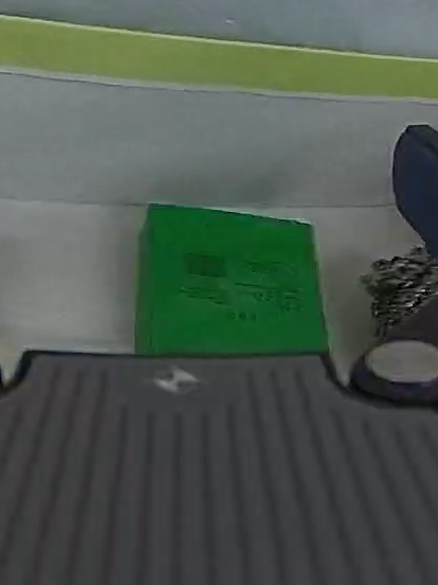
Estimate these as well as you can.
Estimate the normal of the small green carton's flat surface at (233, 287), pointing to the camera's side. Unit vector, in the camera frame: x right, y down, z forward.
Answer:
[0.30, -0.47, -0.83]
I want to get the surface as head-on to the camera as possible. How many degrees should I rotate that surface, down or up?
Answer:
turn it down by 30°
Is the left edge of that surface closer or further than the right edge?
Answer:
closer
